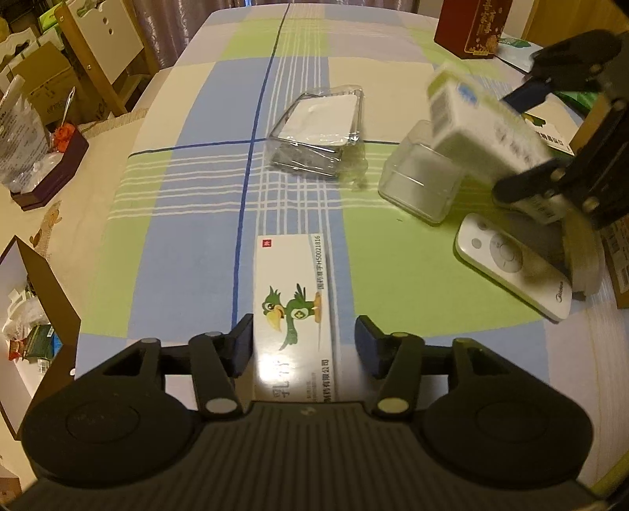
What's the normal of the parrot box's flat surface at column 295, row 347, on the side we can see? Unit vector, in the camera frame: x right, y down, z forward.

(0.04, -0.43, -0.90)

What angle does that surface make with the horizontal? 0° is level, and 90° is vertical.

1°

